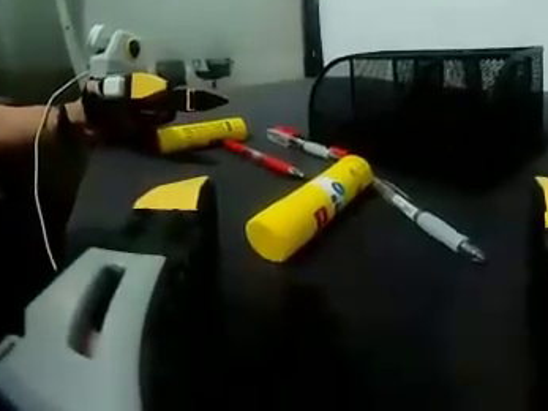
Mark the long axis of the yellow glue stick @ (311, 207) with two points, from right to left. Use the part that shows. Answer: (366, 162) and (254, 249)
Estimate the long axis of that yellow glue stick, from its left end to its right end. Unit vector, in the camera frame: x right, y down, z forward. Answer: [0.65, -0.44, 0.62]
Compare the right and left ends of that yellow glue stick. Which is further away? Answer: The right end.
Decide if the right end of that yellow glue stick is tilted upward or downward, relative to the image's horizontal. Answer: Upward.
